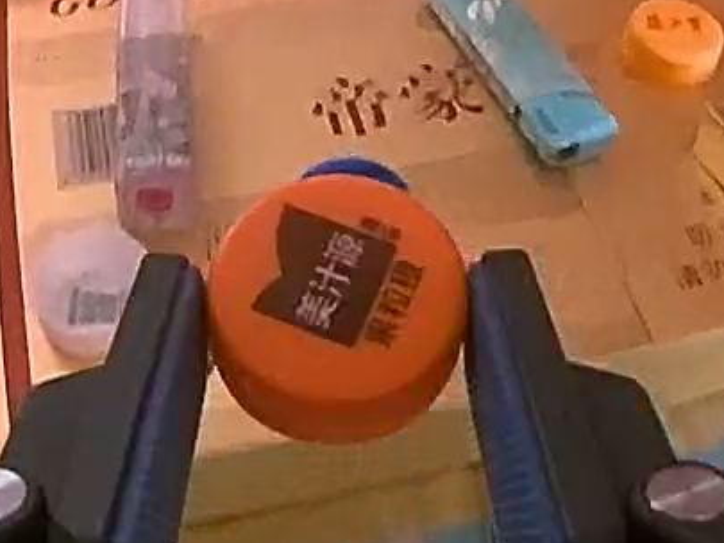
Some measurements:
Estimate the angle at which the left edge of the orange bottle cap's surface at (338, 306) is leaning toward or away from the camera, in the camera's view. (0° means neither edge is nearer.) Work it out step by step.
Normal (right, down, forward): (0.06, -0.37, -0.93)
Result: 3 deg toward

